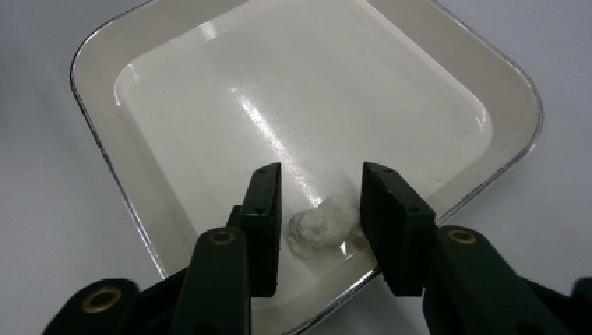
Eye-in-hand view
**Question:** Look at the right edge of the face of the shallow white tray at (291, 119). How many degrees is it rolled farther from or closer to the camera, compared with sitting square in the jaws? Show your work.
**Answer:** Normal (right, down, forward): (-0.04, -0.39, -0.92)
Line between the fingertips: (1.00, 0.01, 0.01)
Result: Closer to the camera by 3°.

